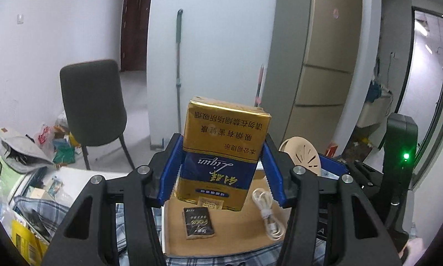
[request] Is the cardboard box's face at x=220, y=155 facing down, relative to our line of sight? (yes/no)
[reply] yes
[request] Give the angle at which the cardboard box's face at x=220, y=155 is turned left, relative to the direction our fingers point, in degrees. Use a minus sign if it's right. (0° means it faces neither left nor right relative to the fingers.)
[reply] 2
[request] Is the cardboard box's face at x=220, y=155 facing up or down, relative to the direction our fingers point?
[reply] up
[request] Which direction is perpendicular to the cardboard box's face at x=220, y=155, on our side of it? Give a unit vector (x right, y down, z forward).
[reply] (-0.02, 0.35, -0.94)
